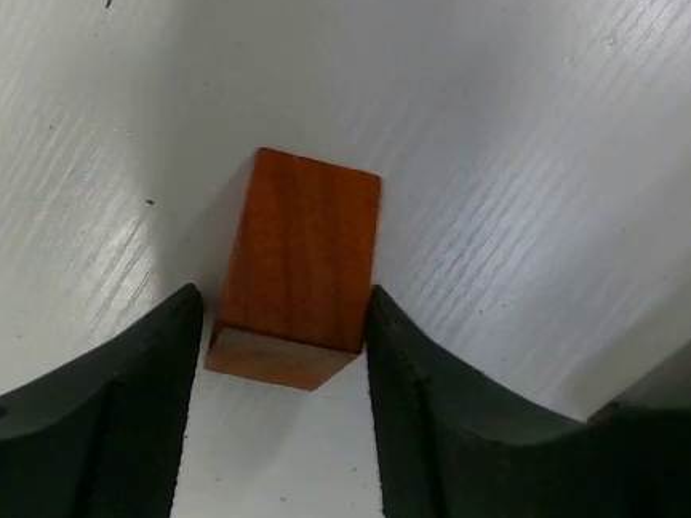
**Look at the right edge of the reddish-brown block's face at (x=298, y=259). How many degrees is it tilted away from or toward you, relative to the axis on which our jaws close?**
8 deg away

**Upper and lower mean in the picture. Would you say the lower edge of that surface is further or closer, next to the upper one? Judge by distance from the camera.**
closer

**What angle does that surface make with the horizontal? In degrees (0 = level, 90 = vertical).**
41 deg

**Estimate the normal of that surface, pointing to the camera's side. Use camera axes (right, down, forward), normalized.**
(0.20, -0.31, -0.93)

